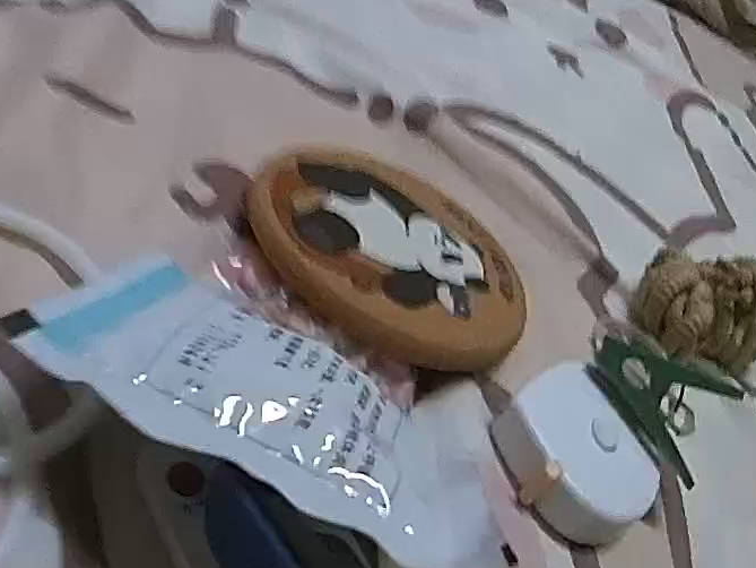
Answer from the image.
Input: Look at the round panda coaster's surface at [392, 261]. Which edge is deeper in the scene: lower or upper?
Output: Upper
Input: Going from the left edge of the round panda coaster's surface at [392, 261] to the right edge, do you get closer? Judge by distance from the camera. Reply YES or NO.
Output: NO
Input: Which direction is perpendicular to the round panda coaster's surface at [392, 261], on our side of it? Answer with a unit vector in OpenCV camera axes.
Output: (0.43, -0.73, -0.52)
